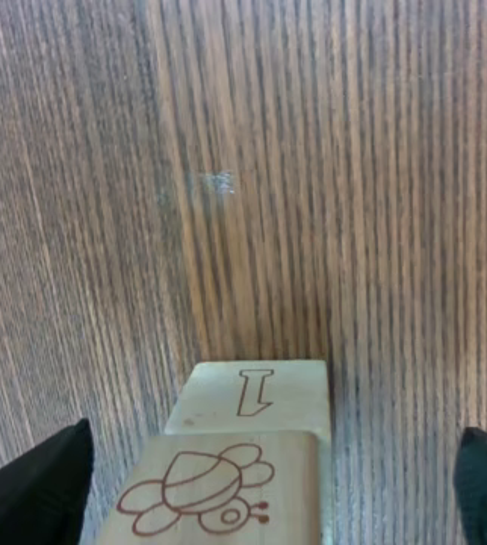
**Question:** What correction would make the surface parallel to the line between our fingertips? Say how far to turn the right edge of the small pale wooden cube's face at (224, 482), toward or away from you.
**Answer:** Turn it 4° away from me.

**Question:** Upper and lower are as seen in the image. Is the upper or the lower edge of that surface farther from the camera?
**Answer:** Upper.

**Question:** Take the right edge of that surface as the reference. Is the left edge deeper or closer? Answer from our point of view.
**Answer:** Deeper.

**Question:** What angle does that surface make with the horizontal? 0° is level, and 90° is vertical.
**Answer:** 89°.

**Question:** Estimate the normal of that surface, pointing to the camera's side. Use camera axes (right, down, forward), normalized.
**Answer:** x=-0.08, y=-0.96, z=-0.28

